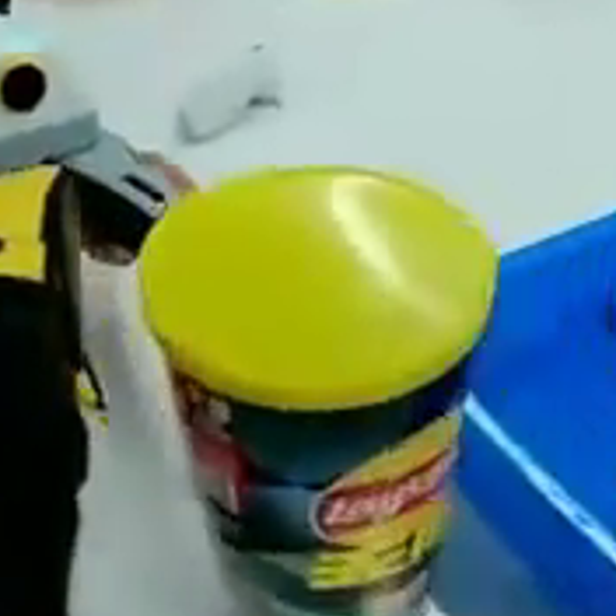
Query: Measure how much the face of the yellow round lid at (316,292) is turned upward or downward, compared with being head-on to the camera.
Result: Up by 43 deg.
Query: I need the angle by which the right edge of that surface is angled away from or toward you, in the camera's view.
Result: Toward by 3 deg.
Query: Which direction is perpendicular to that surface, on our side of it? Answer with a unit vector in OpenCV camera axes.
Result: (-0.04, -0.66, -0.75)
